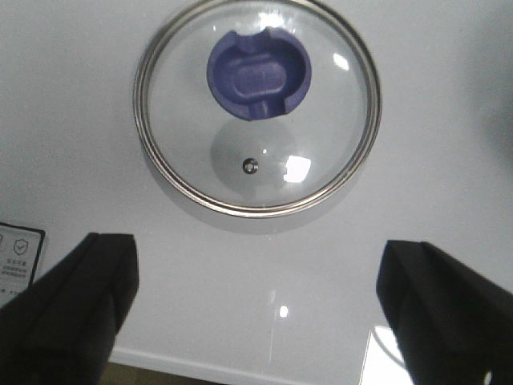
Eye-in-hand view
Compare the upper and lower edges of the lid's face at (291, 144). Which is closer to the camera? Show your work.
Normal (right, down, forward): [-0.02, -0.07, -1.00]
Result: Lower
